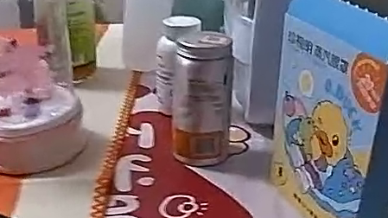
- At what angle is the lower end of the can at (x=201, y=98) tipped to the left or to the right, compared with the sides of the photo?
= To the left by 3°.
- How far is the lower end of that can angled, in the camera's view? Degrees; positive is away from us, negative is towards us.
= 21
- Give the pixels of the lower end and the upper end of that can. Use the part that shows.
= (x=197, y=165) and (x=205, y=31)
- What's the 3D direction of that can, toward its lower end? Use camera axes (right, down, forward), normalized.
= (-0.04, 0.93, 0.37)
